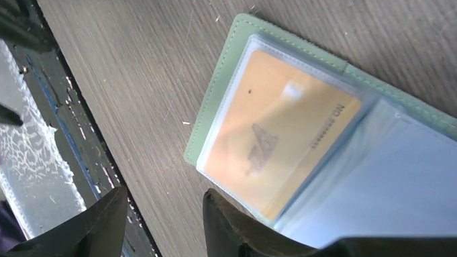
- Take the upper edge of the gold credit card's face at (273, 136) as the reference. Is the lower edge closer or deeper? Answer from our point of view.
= Deeper.
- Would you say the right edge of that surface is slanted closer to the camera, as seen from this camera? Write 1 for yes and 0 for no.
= 1
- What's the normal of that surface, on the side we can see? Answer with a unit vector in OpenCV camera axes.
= x=-0.49, y=0.32, z=-0.81
